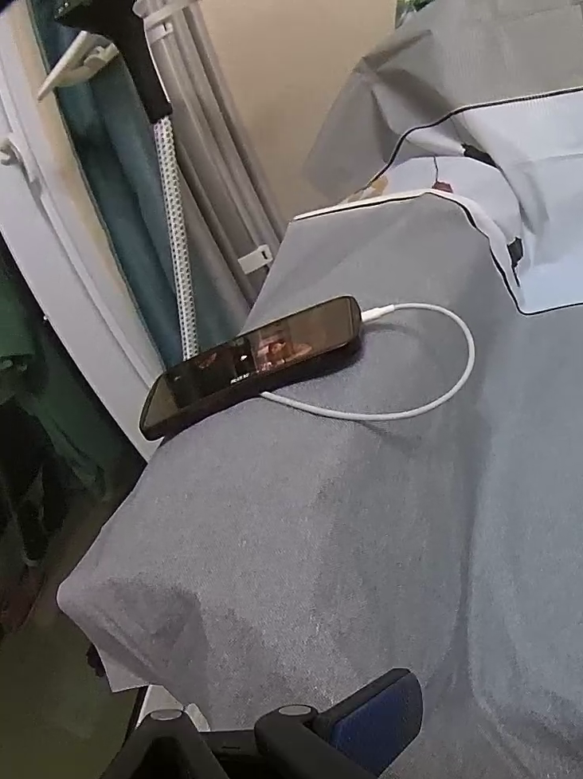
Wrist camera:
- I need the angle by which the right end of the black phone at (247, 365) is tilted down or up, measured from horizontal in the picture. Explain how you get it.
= Ends: right (364, 320); left (136, 419)
Result: 24 degrees up
